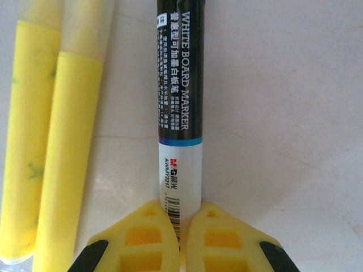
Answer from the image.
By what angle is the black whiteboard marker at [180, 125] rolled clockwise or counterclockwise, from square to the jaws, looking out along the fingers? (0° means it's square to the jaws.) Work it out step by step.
Ends: upper [179, 0]; lower [181, 245]
Axis, lower to upper (right, down, forward): [-0.01, -0.98, -0.21]
Fingers: [0.01, -0.45, 0.89]
Result: counterclockwise by 1°

